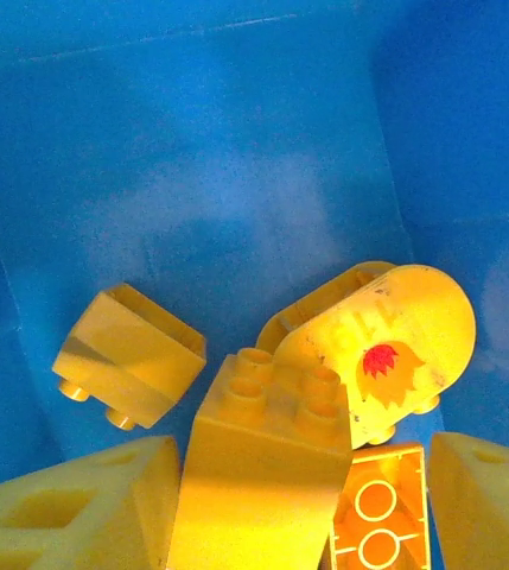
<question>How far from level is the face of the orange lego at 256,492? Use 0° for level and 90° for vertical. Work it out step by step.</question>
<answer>Normal (right, down, forward): (-0.06, 0.20, -0.98)
Up: (0.10, 0.09, -0.99)
Result: 11 degrees</answer>
